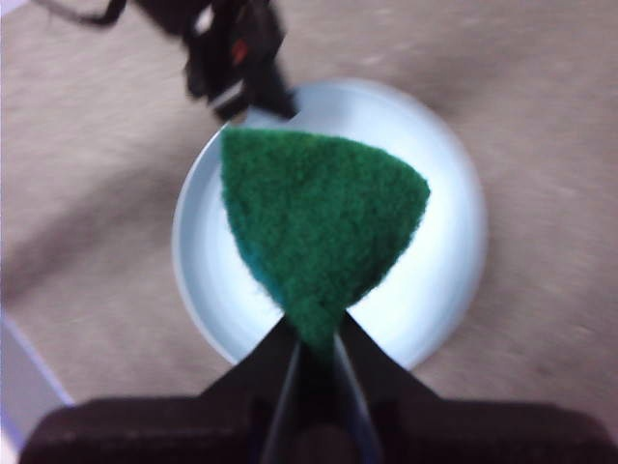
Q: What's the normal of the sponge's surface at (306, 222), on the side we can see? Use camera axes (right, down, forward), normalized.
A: [0.03, -0.13, -0.99]
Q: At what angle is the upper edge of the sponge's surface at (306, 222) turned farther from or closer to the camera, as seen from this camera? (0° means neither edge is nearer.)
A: Farther by 9 deg.
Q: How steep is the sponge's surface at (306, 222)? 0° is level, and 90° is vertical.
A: 21 deg.
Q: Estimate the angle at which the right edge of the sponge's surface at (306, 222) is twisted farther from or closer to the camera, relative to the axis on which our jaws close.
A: Farther by 2 deg.
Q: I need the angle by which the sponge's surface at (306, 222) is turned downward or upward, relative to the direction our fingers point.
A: Up by 29 deg.
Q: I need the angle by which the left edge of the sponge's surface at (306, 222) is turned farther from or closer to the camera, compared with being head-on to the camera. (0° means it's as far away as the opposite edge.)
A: Closer by 2 deg.
